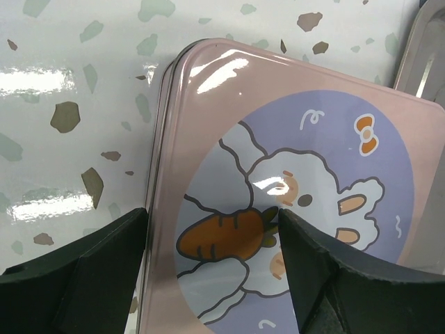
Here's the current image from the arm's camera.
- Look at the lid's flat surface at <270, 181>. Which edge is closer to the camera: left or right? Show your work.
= Normal (right, down, forward): [0.32, 0.26, -0.91]
Result: Left.
